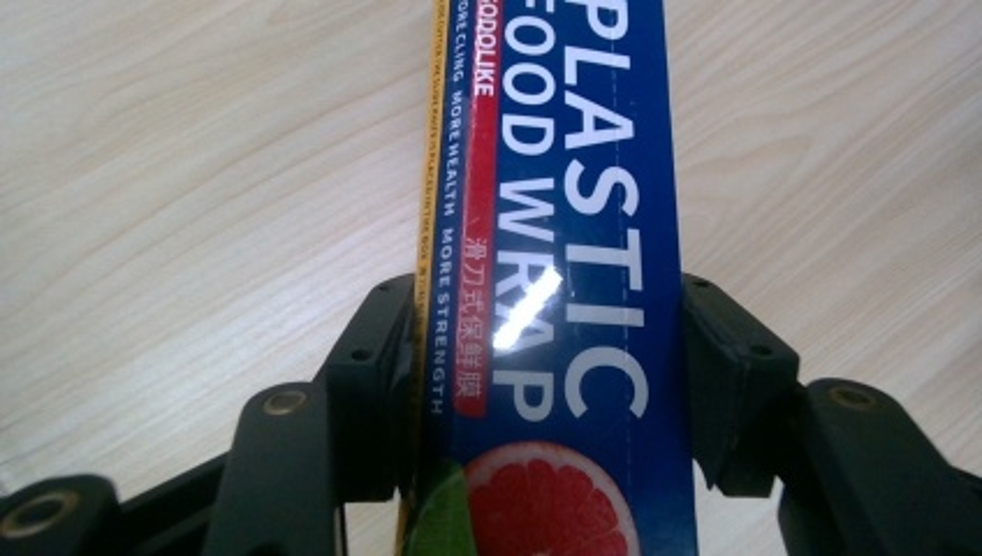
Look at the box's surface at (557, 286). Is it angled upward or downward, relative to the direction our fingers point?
Upward
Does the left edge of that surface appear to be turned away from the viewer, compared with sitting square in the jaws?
No
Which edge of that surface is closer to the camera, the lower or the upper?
The lower edge
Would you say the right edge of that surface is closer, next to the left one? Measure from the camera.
No
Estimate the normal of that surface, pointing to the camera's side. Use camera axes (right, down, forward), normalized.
(0.15, -0.29, -0.95)
